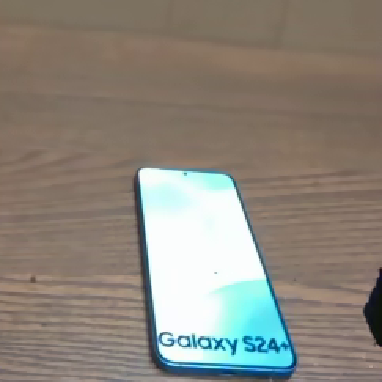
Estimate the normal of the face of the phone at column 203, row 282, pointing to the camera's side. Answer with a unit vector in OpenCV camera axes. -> [0.21, -0.75, -0.63]
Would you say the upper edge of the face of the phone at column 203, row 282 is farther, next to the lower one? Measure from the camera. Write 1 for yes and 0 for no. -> 1
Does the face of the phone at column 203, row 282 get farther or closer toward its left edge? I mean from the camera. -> closer
